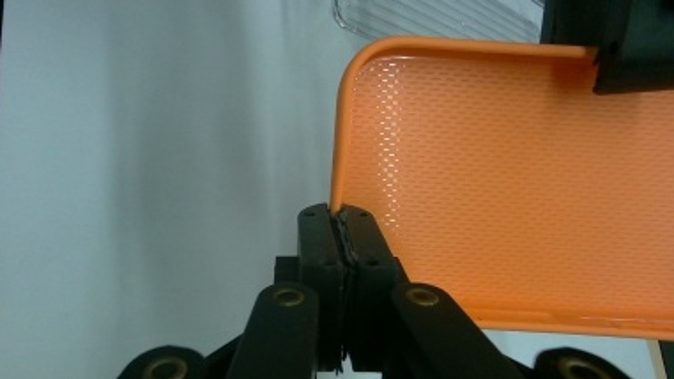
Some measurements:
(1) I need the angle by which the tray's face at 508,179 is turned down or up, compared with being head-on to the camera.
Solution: 14° down.
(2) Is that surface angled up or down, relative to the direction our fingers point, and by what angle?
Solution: 1° up.
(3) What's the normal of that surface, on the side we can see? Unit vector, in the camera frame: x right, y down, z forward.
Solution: x=0.06, y=0.23, z=-0.97
